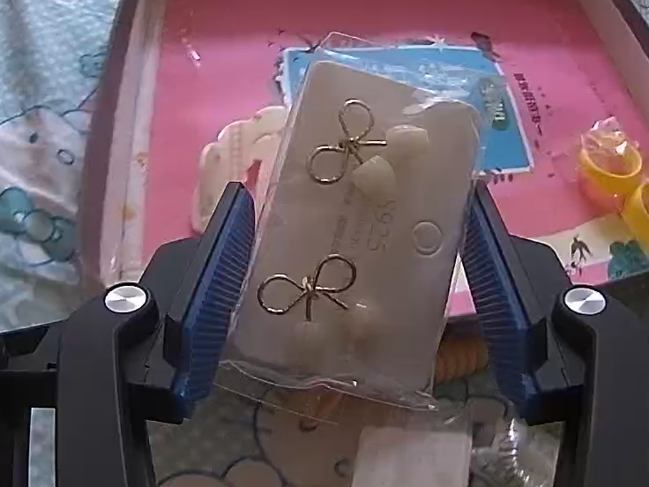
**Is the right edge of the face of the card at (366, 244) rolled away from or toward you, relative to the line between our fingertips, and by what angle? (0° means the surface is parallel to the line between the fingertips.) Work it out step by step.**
Normal (right, down, forward): (0.09, -0.14, -0.99)
Line between the fingertips: (1.00, 0.01, -0.04)
Result: 7° away.

